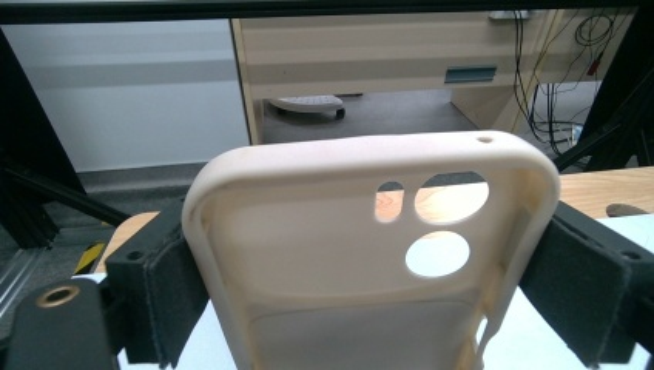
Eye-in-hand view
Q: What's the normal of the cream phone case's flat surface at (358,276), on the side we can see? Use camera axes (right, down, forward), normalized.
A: (0.09, 0.48, -0.88)
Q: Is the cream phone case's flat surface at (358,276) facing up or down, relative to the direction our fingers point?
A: down
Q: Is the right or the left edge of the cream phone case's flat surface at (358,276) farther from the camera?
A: the right edge
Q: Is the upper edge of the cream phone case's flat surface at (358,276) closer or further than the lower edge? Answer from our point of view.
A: closer
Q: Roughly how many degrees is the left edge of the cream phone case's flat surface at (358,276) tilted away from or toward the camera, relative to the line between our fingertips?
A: toward the camera by 5°
